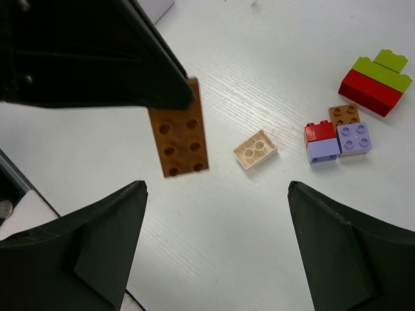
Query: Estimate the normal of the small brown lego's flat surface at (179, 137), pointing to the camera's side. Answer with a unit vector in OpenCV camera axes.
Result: x=0.20, y=0.47, z=-0.86
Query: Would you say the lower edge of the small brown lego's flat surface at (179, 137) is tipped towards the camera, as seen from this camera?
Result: no
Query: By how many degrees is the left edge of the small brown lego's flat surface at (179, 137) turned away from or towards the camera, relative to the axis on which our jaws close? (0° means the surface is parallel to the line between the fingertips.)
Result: 14° towards
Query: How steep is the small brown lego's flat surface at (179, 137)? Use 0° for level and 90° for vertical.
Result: 51°
